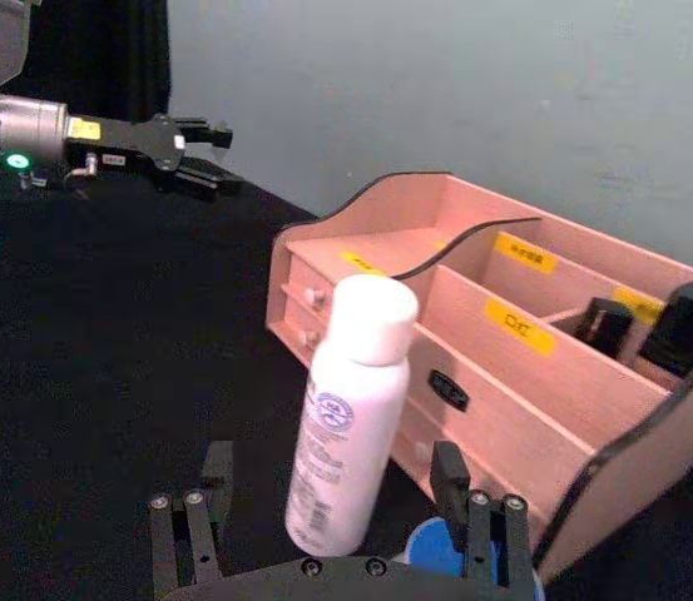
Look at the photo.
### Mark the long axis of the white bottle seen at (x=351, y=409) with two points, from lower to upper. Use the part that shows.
(x=316, y=556) and (x=383, y=277)

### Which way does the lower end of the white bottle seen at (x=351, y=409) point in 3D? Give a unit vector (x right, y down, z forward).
(-0.18, 0.89, 0.43)

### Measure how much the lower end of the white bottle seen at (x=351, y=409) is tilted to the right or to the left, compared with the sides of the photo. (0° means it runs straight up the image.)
13° left

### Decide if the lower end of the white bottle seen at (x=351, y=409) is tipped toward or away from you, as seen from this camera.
away

